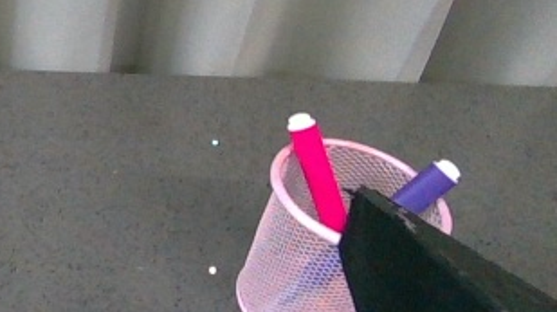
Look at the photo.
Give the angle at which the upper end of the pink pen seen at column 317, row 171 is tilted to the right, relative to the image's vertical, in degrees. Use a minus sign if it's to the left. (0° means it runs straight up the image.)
-19
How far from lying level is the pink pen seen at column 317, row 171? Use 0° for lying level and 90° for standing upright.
55 deg
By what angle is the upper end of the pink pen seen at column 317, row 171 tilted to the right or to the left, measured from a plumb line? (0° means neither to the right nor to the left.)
35 deg left
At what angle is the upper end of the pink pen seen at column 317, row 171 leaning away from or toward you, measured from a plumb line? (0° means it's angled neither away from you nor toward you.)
8 deg away
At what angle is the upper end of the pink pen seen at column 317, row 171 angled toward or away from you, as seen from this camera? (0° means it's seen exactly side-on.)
21 deg toward
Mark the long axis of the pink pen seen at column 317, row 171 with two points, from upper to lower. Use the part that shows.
column 297, row 113 and column 338, row 231
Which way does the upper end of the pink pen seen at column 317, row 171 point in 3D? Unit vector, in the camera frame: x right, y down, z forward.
[-0.28, -0.90, -0.32]
